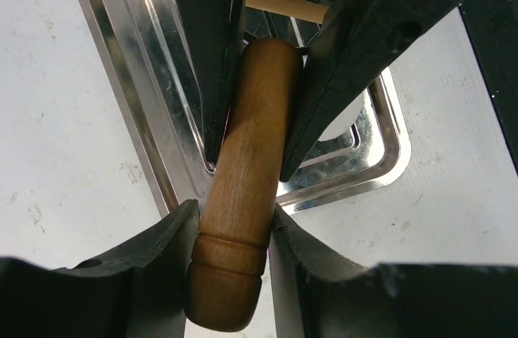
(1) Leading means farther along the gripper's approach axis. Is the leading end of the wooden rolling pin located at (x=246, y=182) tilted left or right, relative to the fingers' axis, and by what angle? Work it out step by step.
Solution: Ends: upper (x=276, y=38); lower (x=215, y=330)
Axis, lower to upper (right, down, forward): (0.19, -0.96, 0.21)
Fingers: (-0.02, -0.77, 0.64)
Result: 13° right
